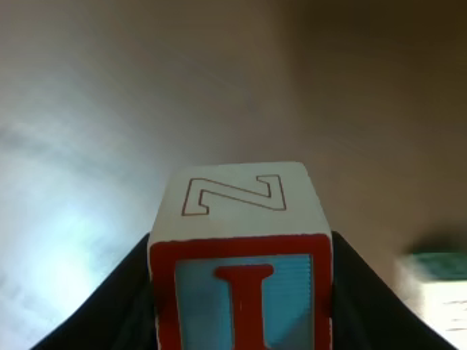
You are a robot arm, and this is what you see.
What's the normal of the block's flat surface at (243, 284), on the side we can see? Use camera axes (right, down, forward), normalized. [0.04, 0.29, -0.96]
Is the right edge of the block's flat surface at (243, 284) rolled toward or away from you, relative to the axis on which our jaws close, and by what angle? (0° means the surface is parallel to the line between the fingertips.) Away from me by 3 degrees.
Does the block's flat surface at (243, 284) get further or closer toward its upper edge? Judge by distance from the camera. Closer.
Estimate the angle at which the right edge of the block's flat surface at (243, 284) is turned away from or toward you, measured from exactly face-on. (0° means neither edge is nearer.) Away from me by 4 degrees.
